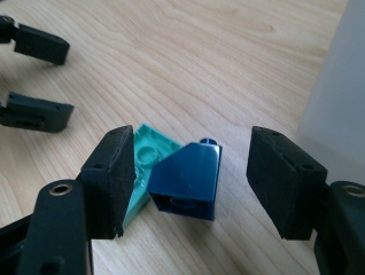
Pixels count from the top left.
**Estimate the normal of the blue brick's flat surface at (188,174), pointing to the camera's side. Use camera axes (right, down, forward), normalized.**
x=-0.08, y=-0.56, z=-0.83

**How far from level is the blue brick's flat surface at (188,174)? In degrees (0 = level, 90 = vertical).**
2°.

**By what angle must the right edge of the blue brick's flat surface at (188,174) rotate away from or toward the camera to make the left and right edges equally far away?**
Turn it 4° away from the camera.

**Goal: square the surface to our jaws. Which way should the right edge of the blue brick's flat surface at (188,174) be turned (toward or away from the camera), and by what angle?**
Turn it 7° away from the camera.

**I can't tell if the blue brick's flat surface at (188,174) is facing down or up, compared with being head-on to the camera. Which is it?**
Up.

